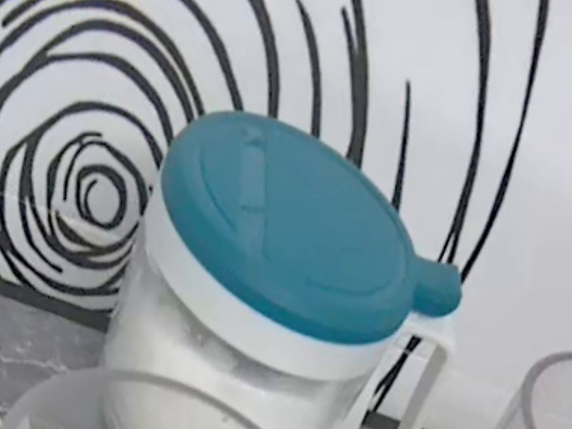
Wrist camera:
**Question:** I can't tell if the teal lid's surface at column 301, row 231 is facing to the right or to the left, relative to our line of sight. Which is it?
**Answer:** Right

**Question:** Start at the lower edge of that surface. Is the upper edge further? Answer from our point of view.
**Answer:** Yep

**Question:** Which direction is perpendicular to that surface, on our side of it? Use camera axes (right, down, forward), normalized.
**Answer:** (0.43, -0.75, -0.50)

